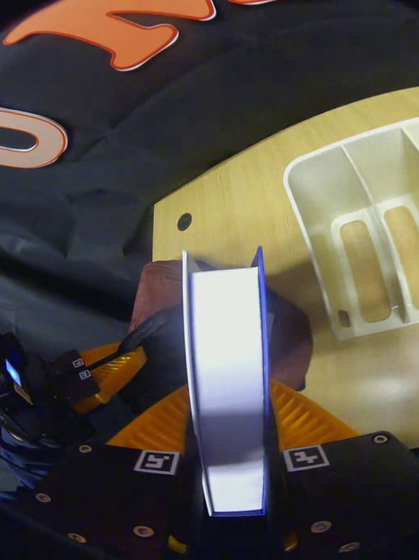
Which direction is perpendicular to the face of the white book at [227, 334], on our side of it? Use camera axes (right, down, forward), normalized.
(-0.10, -0.09, -0.99)
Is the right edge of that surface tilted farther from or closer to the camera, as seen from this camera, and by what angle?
2 deg closer
